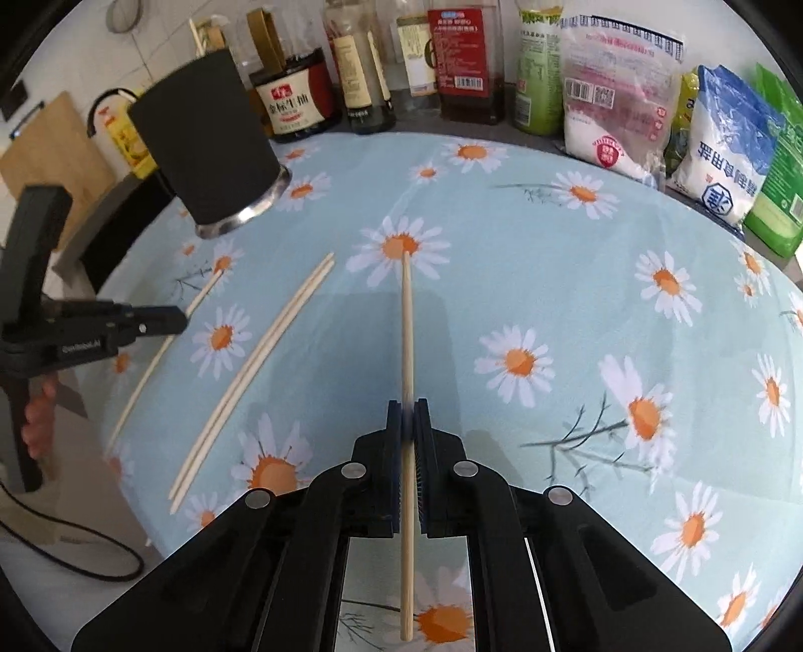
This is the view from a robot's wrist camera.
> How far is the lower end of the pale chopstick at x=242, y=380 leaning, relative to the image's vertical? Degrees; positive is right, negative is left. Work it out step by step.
Ends: lower x=168, y=512; upper x=334, y=256
Result: -33
